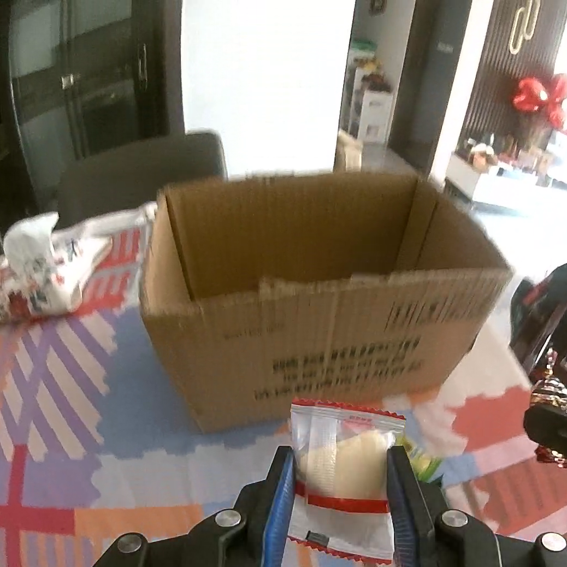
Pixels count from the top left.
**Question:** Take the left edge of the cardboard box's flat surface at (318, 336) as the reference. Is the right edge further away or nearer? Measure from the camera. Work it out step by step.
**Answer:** Normal (right, down, forward): (0.18, 0.67, -0.72)
Result: Further away.

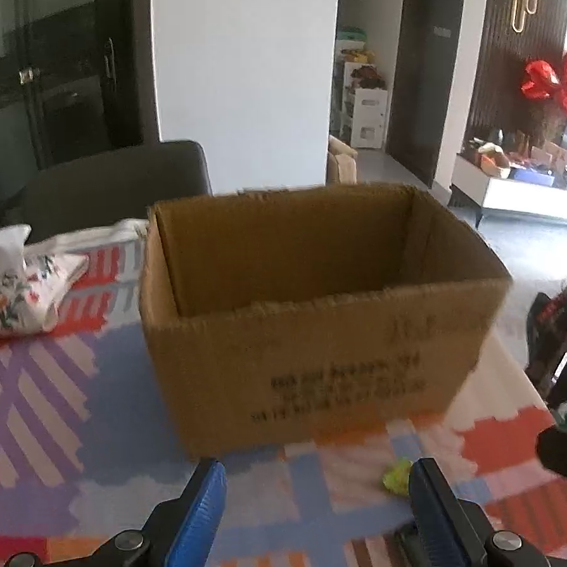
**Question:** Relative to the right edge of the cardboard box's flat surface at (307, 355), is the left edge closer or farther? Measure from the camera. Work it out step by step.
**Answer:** Normal (right, down, forward): (0.20, 0.61, -0.77)
Result: Closer.

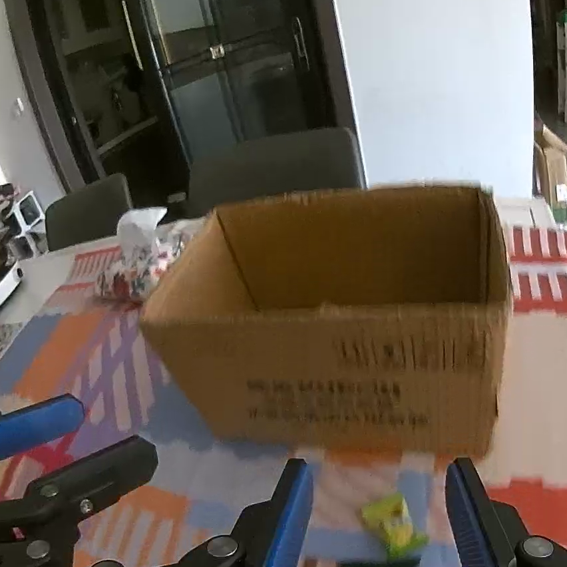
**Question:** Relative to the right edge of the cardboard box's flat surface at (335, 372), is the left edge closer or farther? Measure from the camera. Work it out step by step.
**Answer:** Normal (right, down, forward): (-0.28, 0.64, -0.72)
Result: Farther.

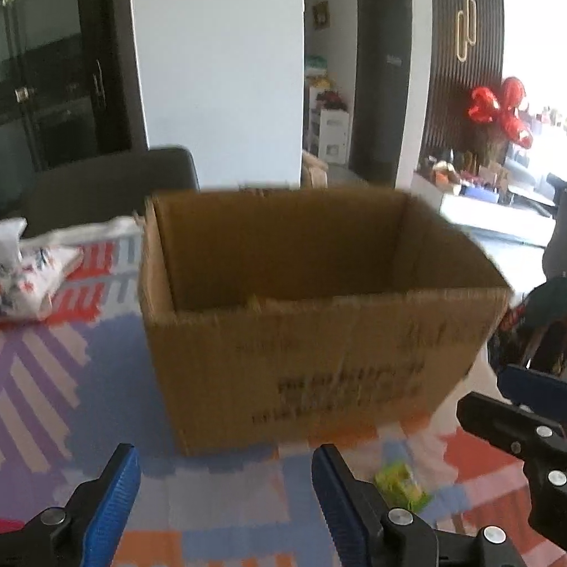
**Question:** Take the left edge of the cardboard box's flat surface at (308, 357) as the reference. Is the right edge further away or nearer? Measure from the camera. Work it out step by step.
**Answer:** Normal (right, down, forward): (0.24, 0.61, -0.75)
Result: Further away.

